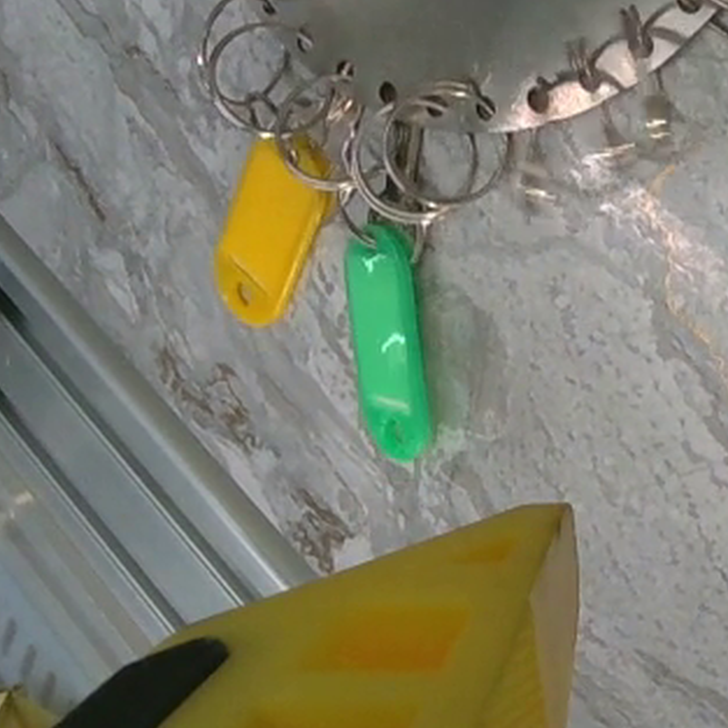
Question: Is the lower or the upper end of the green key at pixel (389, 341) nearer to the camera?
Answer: the upper end

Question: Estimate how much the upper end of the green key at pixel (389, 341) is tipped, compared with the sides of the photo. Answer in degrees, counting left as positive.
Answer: 7

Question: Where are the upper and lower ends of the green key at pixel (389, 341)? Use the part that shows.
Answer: (374, 221) and (404, 464)

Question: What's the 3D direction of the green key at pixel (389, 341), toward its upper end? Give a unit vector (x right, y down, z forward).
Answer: (-0.14, -0.95, -0.27)

